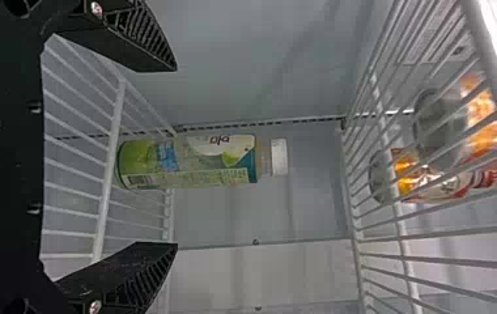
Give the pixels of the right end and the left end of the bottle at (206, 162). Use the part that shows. (286, 158) and (115, 166)
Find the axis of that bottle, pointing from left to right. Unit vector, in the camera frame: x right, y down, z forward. x=0.99, y=-0.05, z=-0.09
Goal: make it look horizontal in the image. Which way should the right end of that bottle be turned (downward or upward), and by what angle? Turn it 3° down
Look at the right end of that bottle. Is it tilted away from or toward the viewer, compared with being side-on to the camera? Toward
